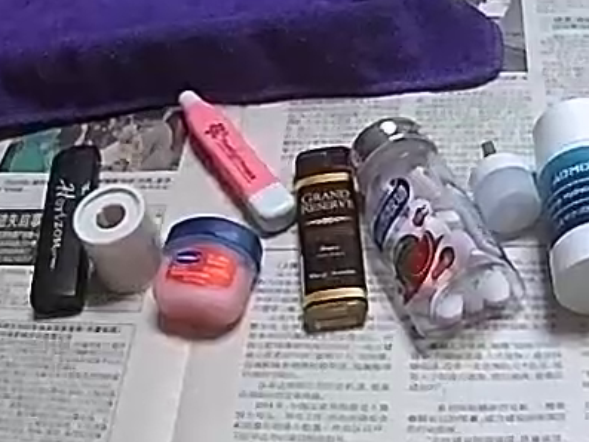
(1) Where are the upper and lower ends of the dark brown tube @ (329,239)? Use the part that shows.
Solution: (318,147) and (340,331)
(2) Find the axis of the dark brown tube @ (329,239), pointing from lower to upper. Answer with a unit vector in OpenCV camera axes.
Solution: (-0.07, -0.75, 0.65)
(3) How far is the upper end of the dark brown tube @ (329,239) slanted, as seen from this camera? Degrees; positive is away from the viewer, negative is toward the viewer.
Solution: 40
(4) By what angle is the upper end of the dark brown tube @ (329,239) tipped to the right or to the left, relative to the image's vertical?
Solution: left by 7 deg
